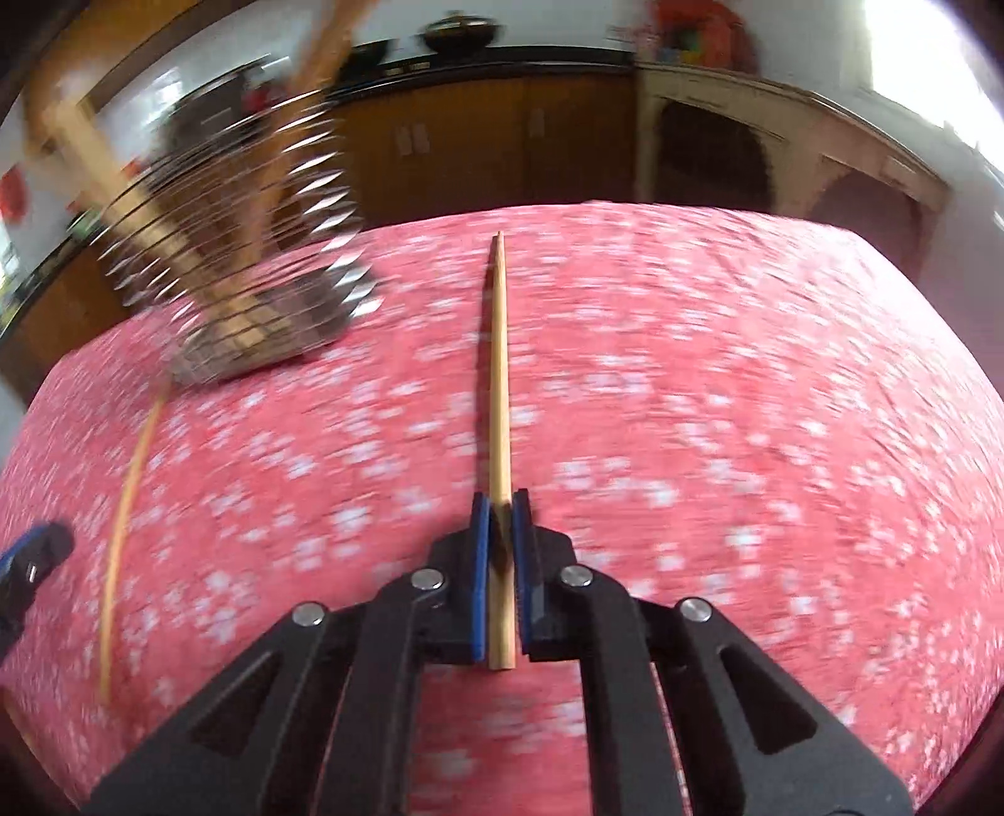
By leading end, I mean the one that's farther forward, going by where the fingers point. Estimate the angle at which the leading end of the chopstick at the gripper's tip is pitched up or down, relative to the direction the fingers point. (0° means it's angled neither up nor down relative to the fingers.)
up by 37°
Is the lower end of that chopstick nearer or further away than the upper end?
nearer
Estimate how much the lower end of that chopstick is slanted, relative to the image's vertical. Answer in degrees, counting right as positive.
1
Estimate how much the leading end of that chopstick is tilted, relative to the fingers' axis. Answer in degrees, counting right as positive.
-1
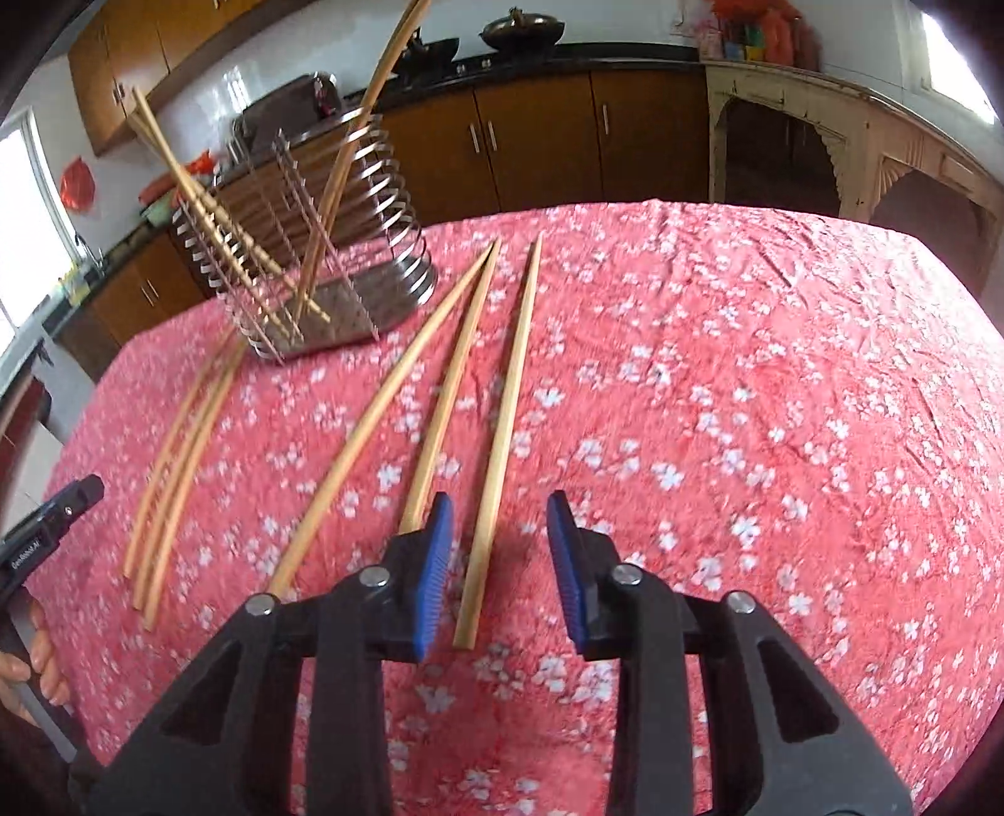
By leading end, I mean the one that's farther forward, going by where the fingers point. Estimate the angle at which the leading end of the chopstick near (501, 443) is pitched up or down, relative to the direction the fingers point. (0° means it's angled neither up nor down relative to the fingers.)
up by 37°
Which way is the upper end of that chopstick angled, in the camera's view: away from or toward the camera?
away from the camera
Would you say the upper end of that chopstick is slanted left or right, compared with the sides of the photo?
right
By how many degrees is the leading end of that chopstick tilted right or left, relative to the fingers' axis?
right by 11°
